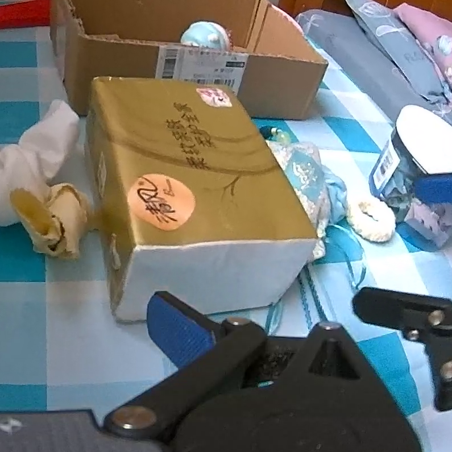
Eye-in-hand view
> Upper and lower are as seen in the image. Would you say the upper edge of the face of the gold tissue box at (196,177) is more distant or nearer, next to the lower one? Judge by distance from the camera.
more distant
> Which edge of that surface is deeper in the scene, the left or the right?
right
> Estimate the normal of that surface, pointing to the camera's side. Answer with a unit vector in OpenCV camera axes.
[0.34, -0.63, -0.70]
